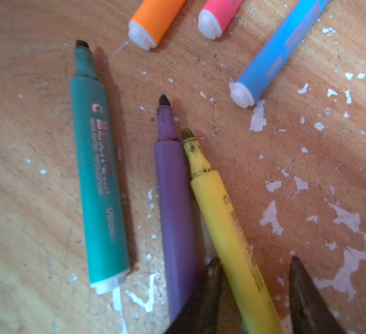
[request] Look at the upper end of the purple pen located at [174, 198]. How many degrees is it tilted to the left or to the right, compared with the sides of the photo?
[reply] left by 6°
